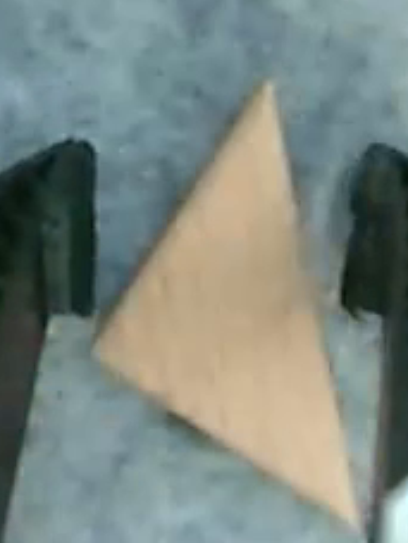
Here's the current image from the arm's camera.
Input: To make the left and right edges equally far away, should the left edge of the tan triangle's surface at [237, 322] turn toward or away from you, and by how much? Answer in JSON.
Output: {"turn": "away", "degrees": 4}
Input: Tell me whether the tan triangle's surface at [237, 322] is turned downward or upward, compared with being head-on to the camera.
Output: down
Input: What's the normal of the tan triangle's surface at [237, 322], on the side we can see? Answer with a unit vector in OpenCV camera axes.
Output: [0.03, 0.28, -0.96]
